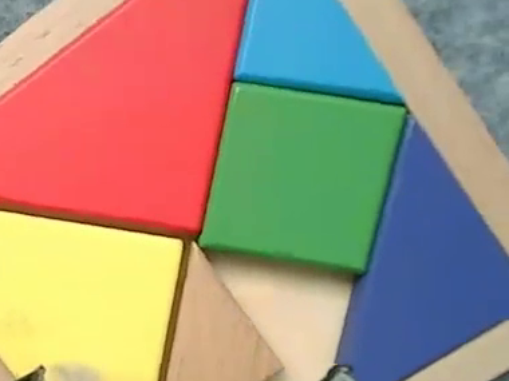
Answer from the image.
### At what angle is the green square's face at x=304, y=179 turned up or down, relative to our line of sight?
3° up.

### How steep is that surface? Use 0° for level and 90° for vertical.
2°.

